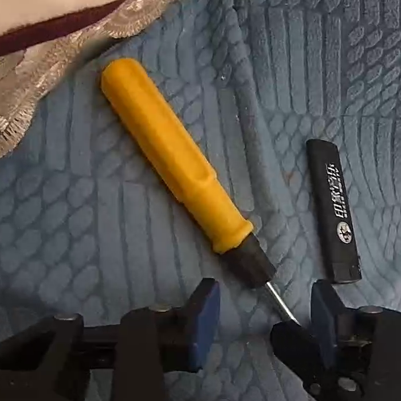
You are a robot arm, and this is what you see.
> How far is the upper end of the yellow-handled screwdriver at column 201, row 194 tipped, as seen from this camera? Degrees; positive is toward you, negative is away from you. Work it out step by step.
Ends: upper column 110, row 63; lower column 297, row 323
Axis, lower to upper (right, down, forward): x=-0.58, y=-0.80, z=-0.13
Result: 8
